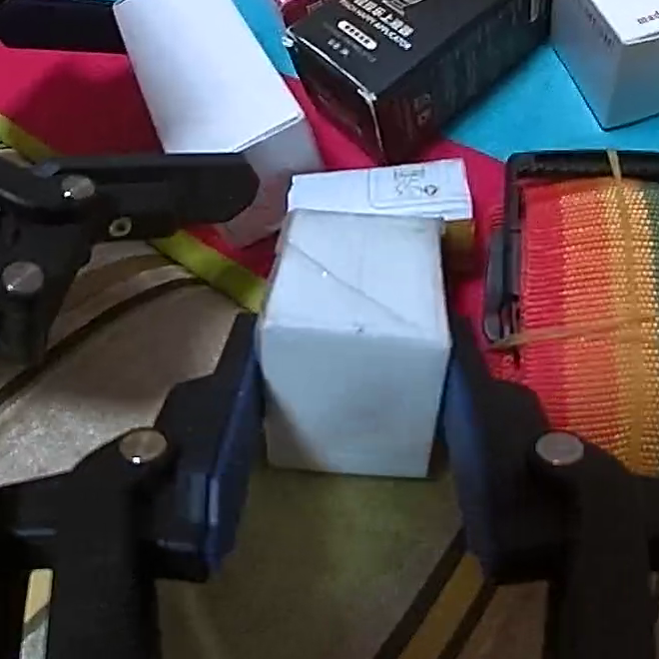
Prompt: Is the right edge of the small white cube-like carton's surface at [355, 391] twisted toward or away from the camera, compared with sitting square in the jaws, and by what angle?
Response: Toward by 5 deg

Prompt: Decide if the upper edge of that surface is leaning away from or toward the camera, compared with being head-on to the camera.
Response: Toward

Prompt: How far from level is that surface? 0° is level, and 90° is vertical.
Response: 52 deg

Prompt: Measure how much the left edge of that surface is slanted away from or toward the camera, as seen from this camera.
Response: Away by 7 deg

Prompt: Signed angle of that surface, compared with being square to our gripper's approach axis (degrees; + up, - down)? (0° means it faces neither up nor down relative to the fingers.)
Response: -7

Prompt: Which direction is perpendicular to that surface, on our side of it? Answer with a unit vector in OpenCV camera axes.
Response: x=-0.12, y=0.59, z=-0.80

